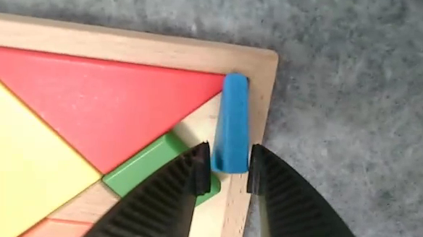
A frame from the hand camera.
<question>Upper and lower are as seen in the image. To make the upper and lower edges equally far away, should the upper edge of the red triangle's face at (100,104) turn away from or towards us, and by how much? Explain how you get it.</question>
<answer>Normal (right, down, forward): x=-0.05, y=0.44, z=-0.90
Result: Turn it away from us by 25 deg.</answer>
